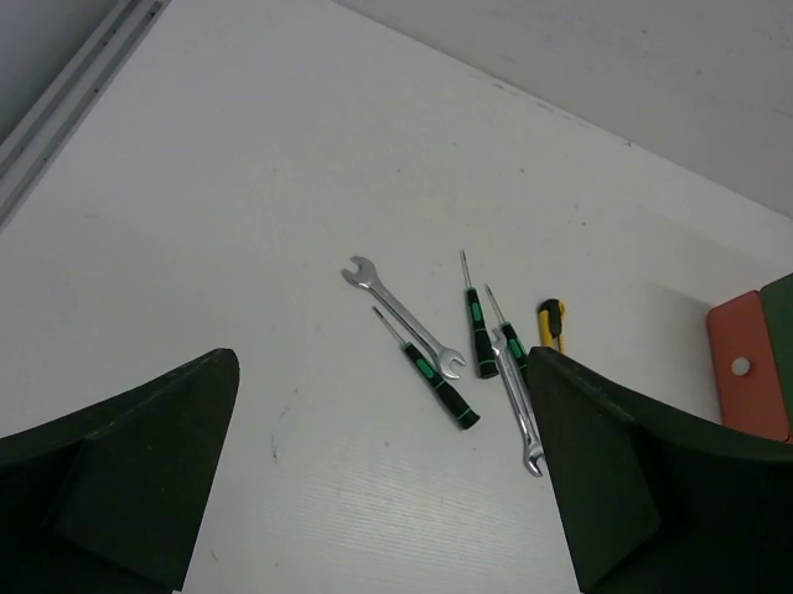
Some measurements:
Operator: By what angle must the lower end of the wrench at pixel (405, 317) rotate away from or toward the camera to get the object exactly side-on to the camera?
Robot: turn it 2° away from the camera
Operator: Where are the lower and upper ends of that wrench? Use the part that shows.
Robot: (461, 375) and (348, 260)
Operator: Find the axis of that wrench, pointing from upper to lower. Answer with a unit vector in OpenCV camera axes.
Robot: (0.70, 0.71, -0.07)
